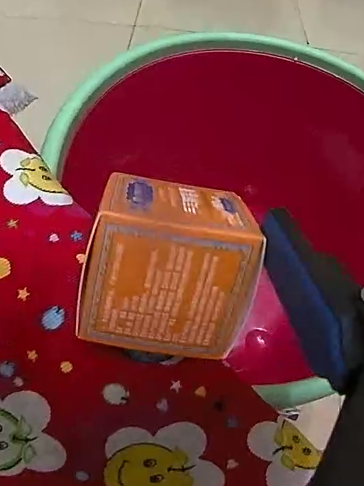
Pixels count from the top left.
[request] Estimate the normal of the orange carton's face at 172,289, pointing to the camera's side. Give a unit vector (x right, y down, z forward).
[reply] [0.07, 0.40, -0.91]
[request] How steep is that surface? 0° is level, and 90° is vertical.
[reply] 48 degrees.
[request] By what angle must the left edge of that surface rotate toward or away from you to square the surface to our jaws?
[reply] Turn it 3 degrees toward me.
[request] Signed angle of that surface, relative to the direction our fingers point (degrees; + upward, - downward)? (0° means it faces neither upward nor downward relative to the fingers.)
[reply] 11
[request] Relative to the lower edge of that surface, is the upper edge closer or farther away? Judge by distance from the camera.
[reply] Closer.
